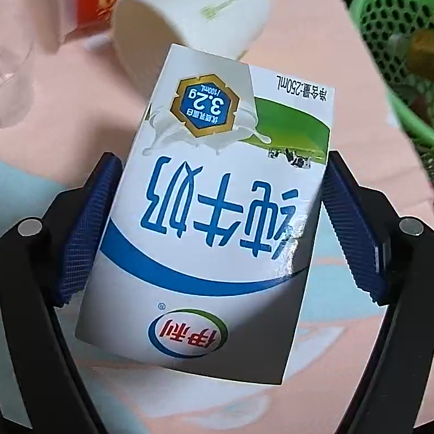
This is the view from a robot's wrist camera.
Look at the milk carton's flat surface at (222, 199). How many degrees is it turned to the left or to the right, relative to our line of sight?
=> Right by 6 degrees.
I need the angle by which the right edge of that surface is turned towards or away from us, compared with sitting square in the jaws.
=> Away by 5 degrees.
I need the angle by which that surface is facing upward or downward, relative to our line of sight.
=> Up by 12 degrees.
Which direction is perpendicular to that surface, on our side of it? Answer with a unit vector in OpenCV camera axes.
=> (0.10, -0.16, -0.98)
